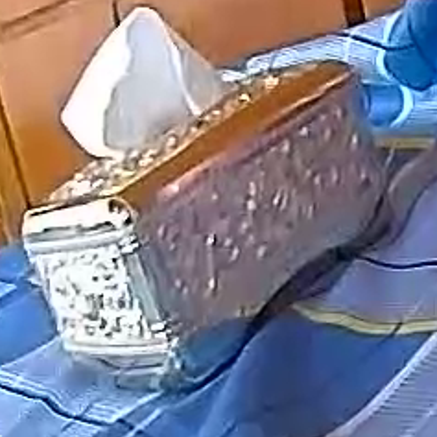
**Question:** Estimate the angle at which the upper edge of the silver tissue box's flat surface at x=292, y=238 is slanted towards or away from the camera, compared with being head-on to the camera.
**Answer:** 1° away

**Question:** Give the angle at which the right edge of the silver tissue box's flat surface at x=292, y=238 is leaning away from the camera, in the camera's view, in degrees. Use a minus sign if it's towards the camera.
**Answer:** 39

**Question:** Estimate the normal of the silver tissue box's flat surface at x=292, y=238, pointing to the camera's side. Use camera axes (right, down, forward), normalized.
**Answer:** [0.58, -0.03, -0.82]

